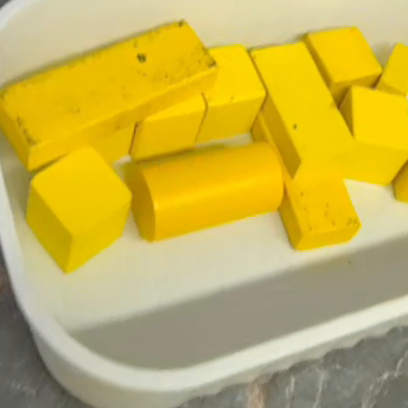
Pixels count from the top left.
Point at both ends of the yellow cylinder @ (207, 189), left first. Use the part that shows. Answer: (132, 205) and (282, 173)
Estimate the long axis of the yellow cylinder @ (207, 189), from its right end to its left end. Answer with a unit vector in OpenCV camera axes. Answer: x=-0.90, y=0.19, z=-0.39
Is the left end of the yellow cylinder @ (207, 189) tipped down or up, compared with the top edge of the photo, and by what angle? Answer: 12° down
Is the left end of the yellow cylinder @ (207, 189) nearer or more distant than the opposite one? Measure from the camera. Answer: nearer
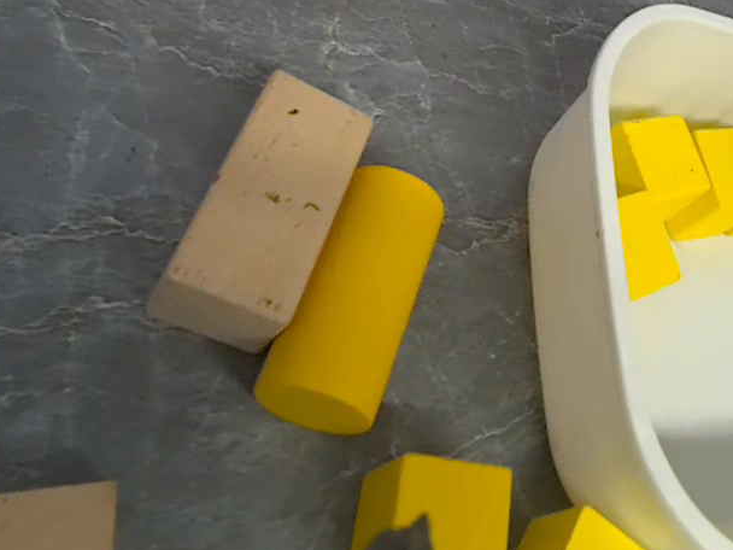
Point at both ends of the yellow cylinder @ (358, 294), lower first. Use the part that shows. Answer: (307, 427) and (406, 173)
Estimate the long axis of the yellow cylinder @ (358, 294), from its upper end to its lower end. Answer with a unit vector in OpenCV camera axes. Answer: x=-0.33, y=0.86, z=-0.38
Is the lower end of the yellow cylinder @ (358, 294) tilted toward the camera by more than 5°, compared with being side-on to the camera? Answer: yes
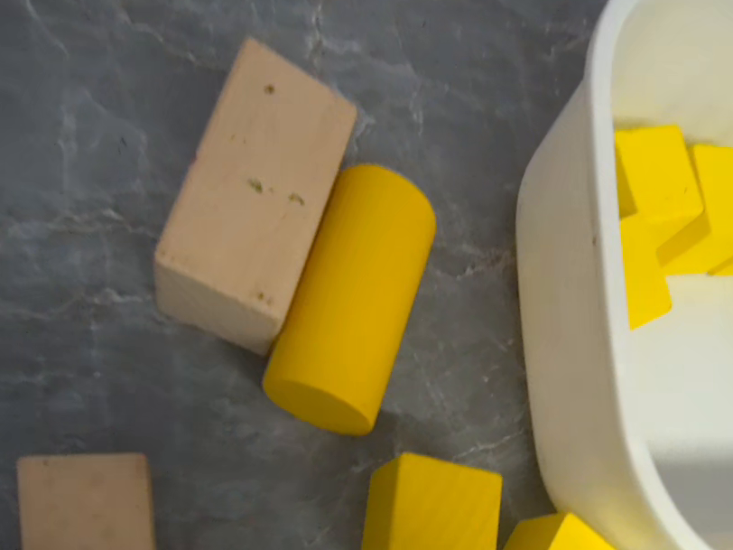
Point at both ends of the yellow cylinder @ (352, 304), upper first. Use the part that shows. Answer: (395, 173) and (312, 424)
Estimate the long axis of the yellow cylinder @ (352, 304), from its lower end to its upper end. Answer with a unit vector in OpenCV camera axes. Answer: x=0.33, y=-0.82, z=0.47
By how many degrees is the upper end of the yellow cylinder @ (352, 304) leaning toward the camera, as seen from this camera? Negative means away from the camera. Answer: -26
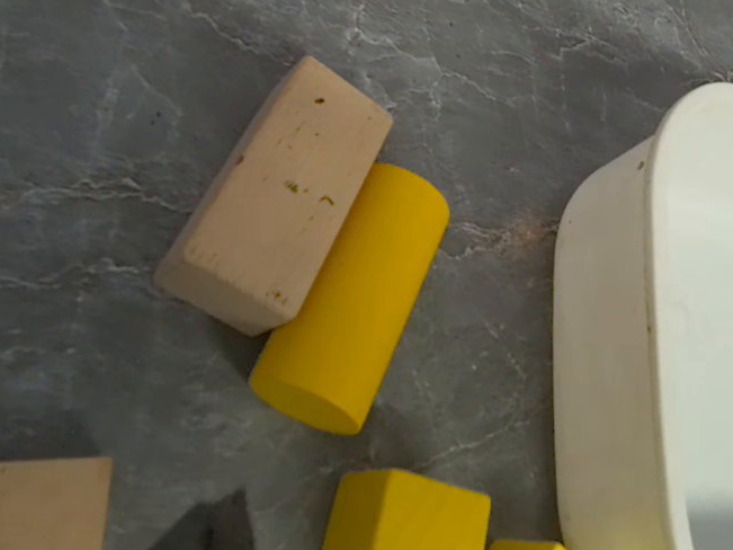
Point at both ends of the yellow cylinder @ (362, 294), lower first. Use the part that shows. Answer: (298, 421) and (422, 178)
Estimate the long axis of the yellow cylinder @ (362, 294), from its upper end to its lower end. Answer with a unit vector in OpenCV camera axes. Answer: x=-0.44, y=0.82, z=-0.36
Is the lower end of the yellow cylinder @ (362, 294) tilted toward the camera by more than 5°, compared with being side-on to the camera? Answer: yes
